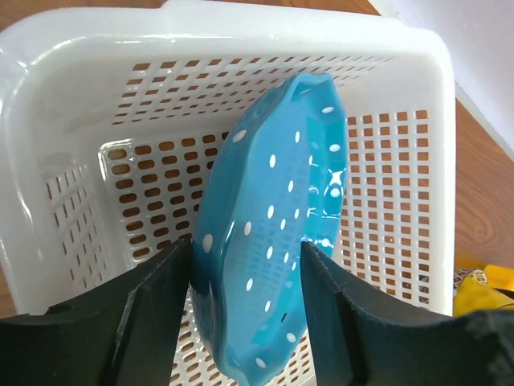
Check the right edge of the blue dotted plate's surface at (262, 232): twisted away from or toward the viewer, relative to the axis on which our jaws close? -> Away from the viewer.
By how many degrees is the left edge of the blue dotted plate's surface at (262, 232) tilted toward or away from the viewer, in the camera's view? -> Toward the viewer by 61 deg.
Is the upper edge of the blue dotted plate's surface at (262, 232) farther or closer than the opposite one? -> Closer.
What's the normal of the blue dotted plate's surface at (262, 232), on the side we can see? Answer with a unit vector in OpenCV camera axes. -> [0.84, 0.18, -0.51]
